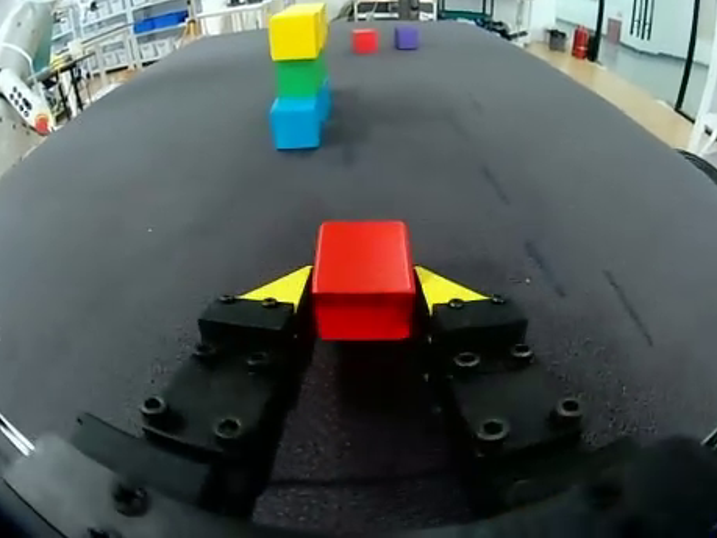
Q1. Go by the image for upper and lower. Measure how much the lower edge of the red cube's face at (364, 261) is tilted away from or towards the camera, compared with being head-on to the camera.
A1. 41 degrees towards the camera

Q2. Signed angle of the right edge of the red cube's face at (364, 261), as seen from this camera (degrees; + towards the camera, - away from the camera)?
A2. 1

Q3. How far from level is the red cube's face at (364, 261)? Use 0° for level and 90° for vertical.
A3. 1 degree

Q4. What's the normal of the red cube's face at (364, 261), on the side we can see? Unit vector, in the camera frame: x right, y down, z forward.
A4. x=-0.02, y=-0.64, z=-0.77

